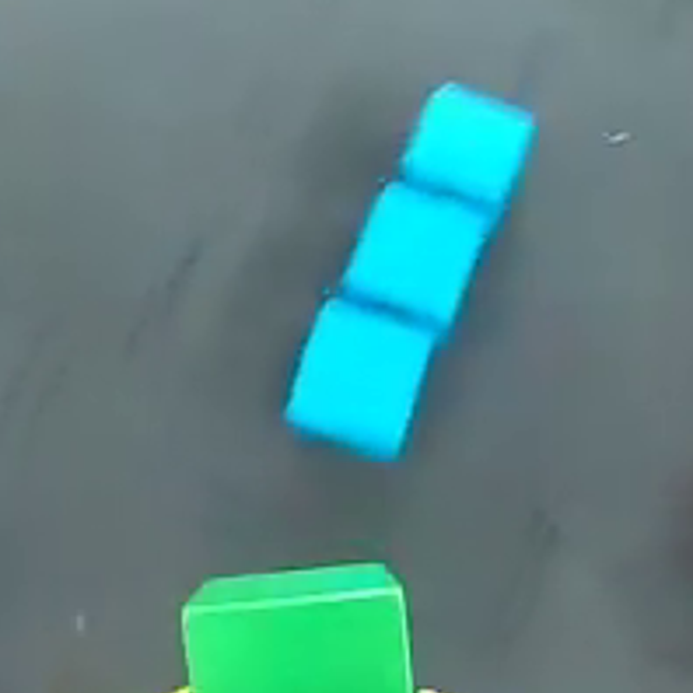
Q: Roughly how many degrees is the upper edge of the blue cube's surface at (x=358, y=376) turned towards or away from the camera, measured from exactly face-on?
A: 14 degrees away
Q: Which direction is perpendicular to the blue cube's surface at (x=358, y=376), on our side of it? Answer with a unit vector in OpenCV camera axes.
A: (-0.04, -0.28, -0.96)
